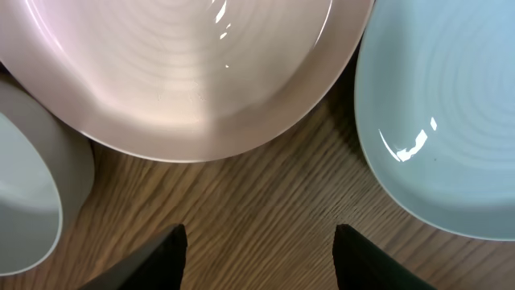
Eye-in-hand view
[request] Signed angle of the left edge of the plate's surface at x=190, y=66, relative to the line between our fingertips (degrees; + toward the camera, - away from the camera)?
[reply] -3
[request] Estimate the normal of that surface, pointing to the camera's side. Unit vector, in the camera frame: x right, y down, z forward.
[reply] x=-0.05, y=0.37, z=-0.93
